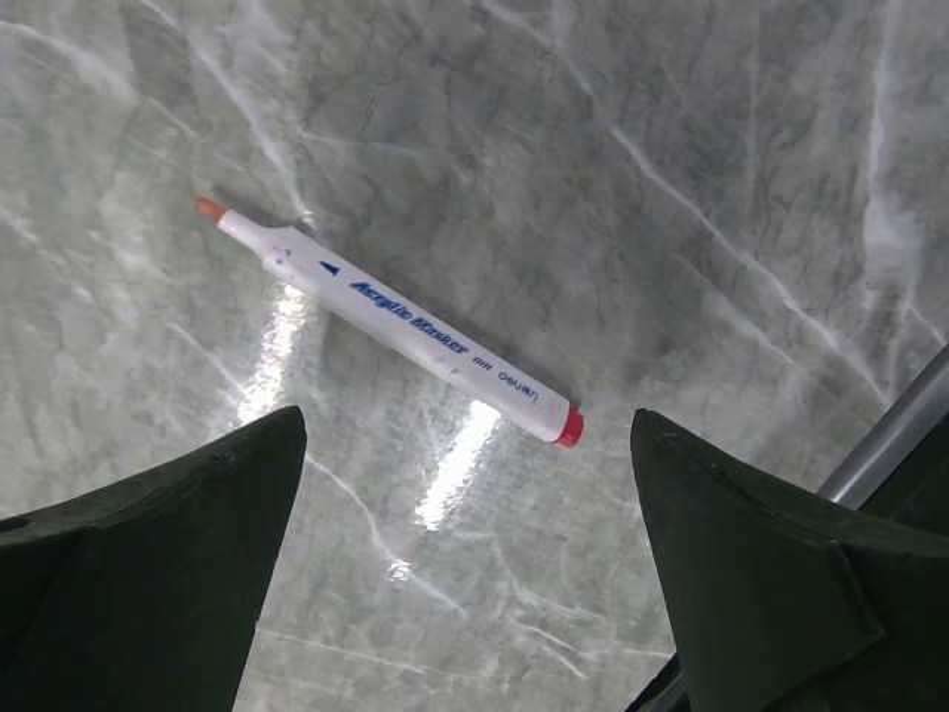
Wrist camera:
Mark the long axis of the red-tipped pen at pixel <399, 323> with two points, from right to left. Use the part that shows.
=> <581, 436> and <198, 197>
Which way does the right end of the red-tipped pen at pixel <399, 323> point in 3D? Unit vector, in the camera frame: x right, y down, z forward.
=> x=0.83, y=0.52, z=0.20
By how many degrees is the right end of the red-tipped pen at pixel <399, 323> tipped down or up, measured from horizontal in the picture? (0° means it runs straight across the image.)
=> Down by 32°
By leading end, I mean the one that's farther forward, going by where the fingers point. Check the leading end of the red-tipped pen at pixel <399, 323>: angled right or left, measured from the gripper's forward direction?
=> Left
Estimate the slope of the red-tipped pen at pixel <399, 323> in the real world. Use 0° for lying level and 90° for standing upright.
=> 2°
